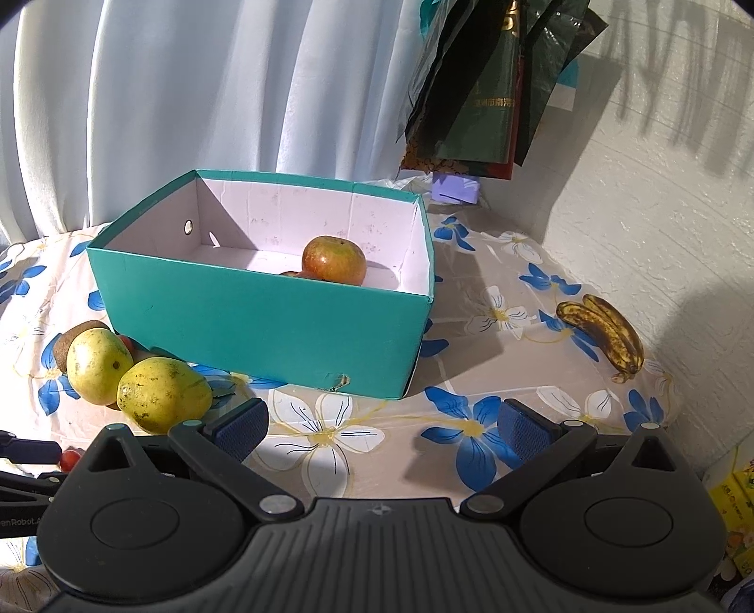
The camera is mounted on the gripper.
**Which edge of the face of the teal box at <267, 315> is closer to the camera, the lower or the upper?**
upper

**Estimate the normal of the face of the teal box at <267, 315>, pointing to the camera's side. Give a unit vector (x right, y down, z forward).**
x=-0.06, y=0.61, z=-0.79

